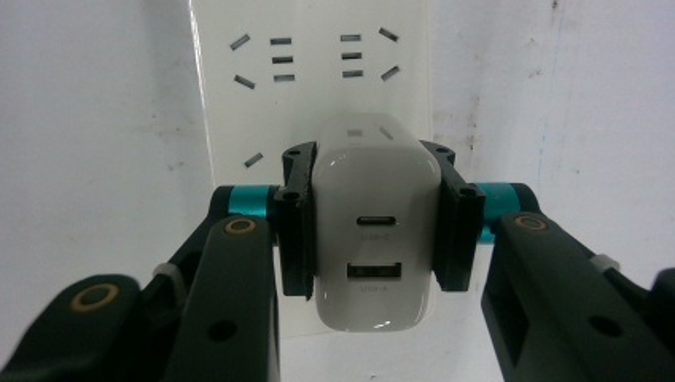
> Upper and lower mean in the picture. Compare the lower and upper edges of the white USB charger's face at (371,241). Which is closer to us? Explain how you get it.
Normal (right, down, forward): [0.01, 0.29, -0.96]
Result: Upper.
